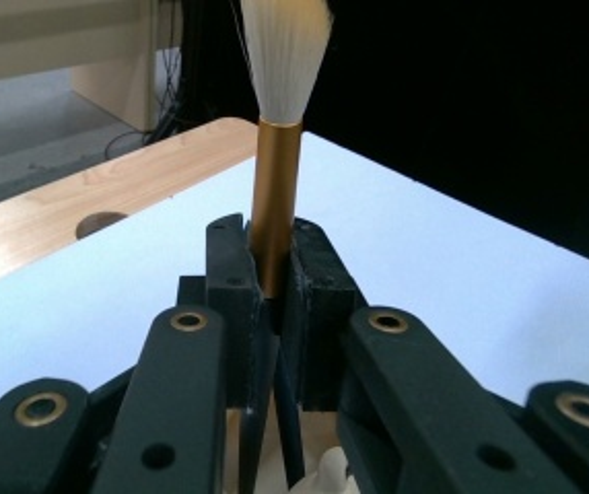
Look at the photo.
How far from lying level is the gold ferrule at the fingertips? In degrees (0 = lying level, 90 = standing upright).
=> 69 degrees
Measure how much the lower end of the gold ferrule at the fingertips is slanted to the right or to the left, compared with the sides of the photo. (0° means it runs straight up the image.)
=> 4 degrees left
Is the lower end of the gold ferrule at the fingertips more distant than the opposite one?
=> yes
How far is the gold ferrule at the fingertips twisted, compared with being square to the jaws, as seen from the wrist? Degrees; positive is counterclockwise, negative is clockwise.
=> -1
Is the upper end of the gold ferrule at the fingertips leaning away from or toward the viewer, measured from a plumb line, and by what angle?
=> 19 degrees away
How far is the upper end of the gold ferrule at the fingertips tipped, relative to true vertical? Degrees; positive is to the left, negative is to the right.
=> 9
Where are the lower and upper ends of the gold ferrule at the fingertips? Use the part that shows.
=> [267, 297] and [278, 121]
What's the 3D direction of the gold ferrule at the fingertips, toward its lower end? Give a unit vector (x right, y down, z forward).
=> (-0.08, 0.94, 0.33)
